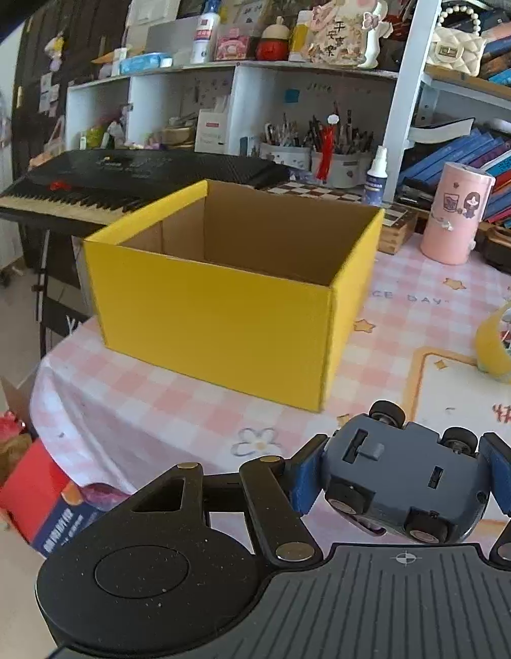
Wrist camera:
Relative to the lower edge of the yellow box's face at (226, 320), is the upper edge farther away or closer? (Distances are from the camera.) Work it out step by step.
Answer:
Normal (right, down, forward): x=-0.40, y=0.55, z=-0.73
Result: closer
